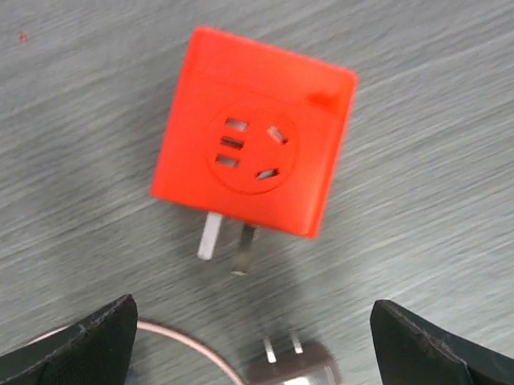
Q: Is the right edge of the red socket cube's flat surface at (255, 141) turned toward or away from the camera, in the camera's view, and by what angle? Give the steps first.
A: Normal (right, down, forward): [0.03, -0.07, -1.00]
Result: Away by 2°
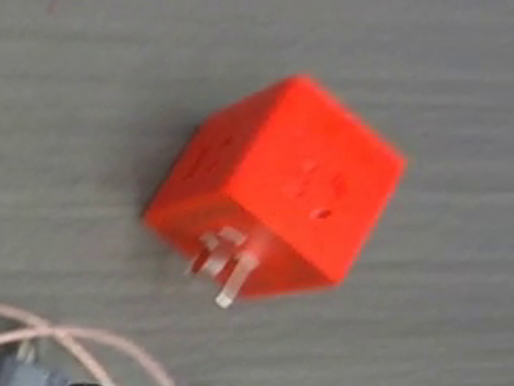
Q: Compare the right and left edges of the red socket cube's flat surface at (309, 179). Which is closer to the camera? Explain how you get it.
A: Normal (right, down, forward): [0.58, -0.21, -0.79]
Result: Left
